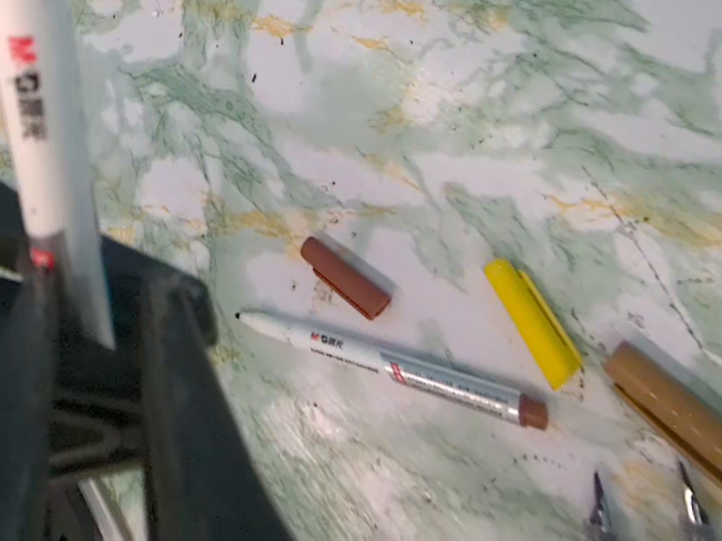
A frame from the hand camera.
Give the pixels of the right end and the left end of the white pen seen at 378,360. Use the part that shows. 547,415 and 236,312
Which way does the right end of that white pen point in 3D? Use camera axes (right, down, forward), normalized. x=0.91, y=0.14, z=-0.38
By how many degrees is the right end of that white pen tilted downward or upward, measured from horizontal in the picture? Downward by 18°
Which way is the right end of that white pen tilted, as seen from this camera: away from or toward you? Toward me
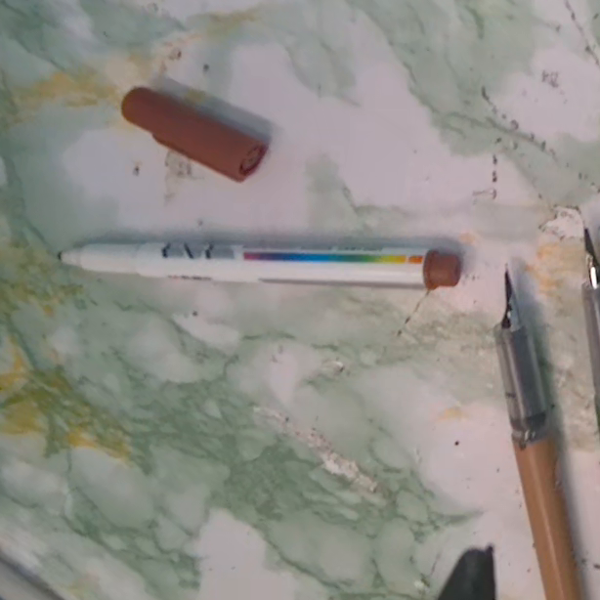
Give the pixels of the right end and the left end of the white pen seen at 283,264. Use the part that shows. 460,271 and 59,256
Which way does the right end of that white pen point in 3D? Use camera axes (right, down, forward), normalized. x=0.82, y=0.06, z=-0.57
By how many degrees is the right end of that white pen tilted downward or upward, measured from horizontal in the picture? Downward by 2°
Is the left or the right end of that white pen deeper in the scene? The left end
